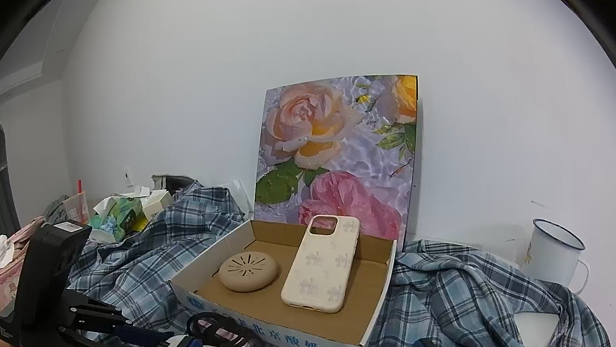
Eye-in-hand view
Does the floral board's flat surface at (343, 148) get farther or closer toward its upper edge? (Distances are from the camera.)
farther

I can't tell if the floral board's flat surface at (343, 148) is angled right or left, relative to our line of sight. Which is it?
left

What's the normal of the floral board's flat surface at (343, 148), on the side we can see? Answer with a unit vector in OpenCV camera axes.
(-0.51, -0.12, -0.85)

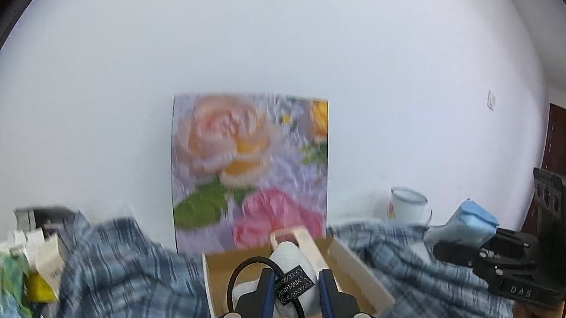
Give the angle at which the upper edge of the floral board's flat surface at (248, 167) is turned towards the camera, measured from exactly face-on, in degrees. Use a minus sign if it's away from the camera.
-2

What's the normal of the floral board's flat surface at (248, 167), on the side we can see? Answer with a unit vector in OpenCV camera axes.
(0.26, -0.07, -0.96)

